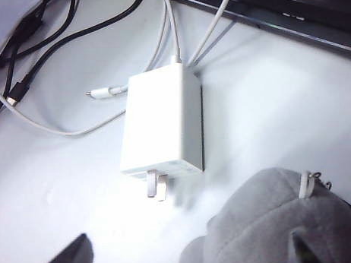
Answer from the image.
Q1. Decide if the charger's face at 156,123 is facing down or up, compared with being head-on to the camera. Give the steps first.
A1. Normal (right, down, forward): [-0.51, -0.35, -0.79]
Result: up

